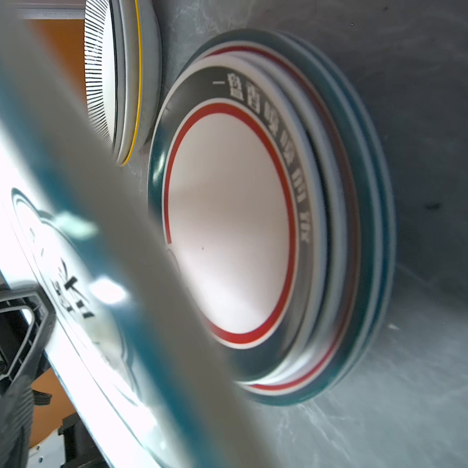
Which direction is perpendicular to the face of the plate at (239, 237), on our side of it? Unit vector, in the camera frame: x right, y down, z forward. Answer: (-0.83, 0.09, -0.55)
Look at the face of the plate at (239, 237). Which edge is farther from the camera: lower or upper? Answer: lower
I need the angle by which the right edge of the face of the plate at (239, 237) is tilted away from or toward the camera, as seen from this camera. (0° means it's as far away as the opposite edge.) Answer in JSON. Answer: {"direction": "toward", "degrees": 55}
